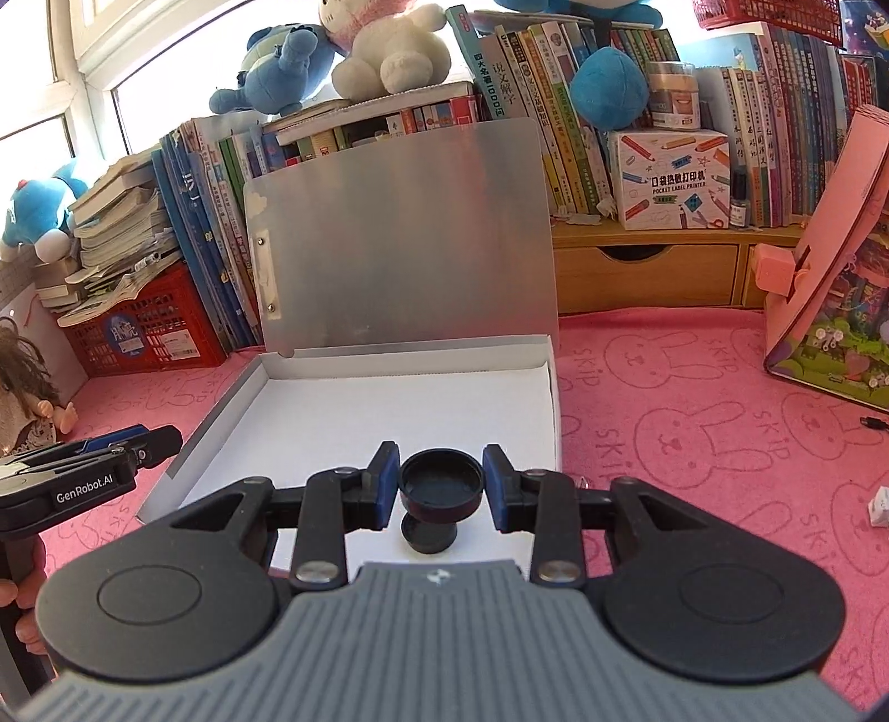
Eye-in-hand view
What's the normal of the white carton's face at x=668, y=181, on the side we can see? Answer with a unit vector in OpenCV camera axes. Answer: x=-0.19, y=0.57, z=-0.80
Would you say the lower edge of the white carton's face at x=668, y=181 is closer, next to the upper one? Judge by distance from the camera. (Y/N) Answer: N
